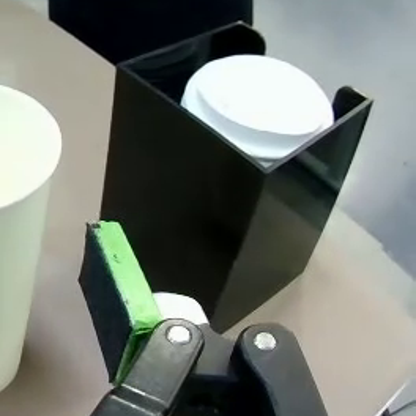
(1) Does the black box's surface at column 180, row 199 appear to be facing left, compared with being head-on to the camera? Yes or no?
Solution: Yes.
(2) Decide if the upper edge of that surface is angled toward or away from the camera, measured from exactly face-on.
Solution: Toward.
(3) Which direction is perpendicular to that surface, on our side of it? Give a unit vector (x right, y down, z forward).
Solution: x=-0.68, y=0.37, z=-0.63
